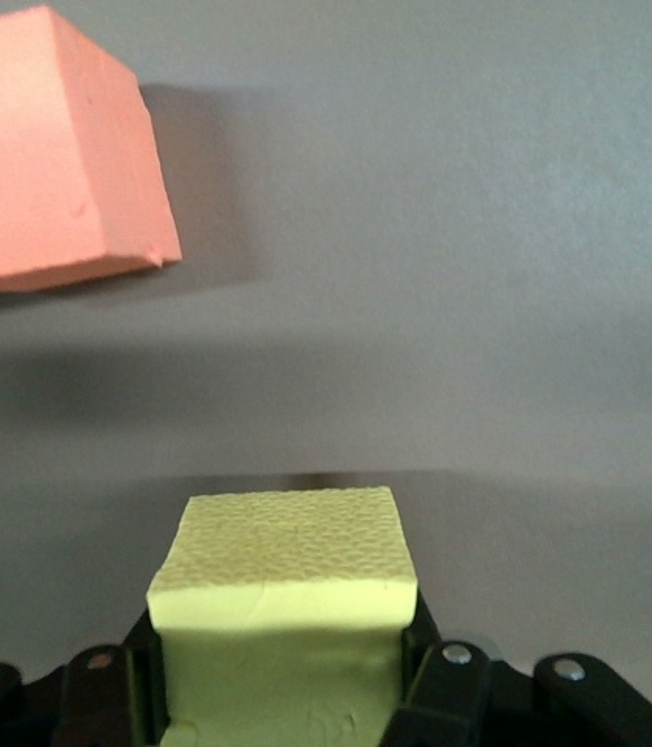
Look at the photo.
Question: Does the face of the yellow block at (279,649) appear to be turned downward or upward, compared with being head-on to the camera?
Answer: Down

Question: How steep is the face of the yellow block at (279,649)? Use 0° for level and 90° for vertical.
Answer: 6 deg

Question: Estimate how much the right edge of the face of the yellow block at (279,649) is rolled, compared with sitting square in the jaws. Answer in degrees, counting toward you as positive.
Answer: 1

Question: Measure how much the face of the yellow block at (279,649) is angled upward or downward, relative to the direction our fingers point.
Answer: 0 deg

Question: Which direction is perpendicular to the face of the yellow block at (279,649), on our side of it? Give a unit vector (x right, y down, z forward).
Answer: (-0.01, 0.11, -0.99)

